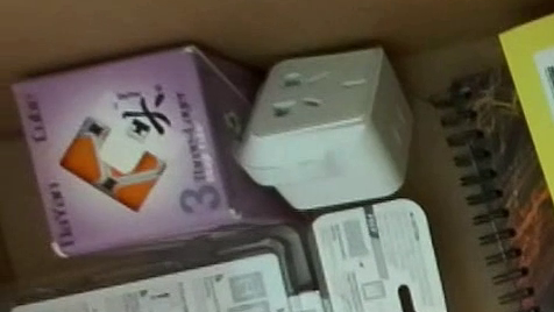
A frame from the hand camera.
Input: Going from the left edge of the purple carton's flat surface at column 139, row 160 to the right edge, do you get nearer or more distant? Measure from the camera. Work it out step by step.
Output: Normal (right, down, forward): x=-0.45, y=-0.04, z=-0.89
Result: Nearer.
